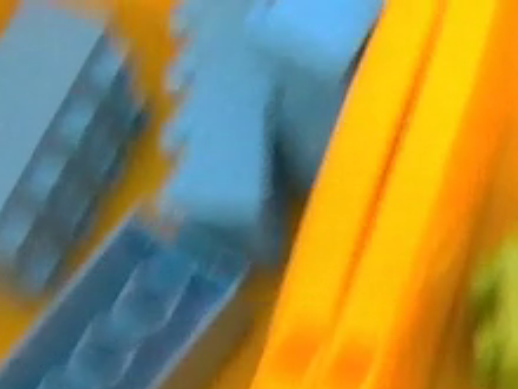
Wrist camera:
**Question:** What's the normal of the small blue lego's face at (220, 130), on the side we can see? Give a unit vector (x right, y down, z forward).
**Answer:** [-0.20, -0.50, -0.84]

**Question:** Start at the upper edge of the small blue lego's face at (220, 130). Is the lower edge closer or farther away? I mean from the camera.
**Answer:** Closer

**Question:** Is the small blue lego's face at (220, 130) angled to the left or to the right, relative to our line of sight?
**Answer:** Left

